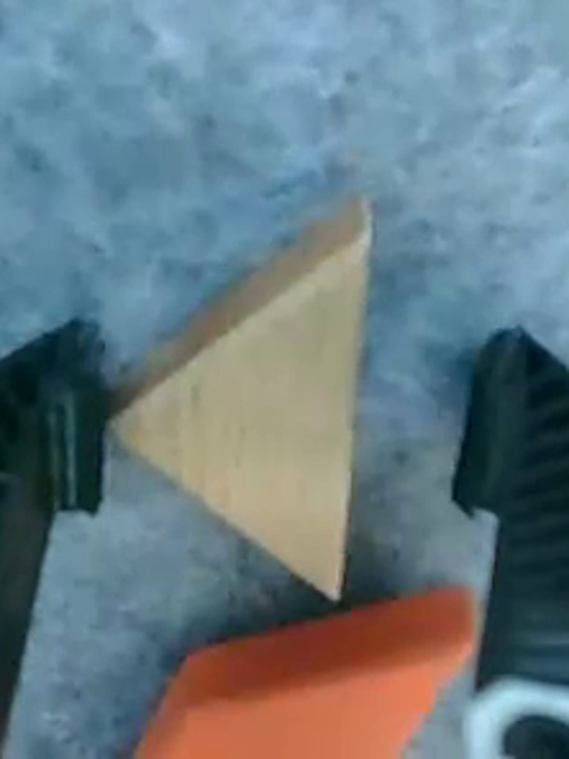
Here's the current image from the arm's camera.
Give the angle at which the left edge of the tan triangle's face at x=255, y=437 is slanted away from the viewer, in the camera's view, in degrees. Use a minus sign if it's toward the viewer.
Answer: -3
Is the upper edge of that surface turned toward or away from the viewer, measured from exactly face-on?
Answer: Toward the viewer
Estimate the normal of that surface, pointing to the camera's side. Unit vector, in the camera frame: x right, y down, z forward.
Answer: x=0.06, y=0.59, z=-0.81
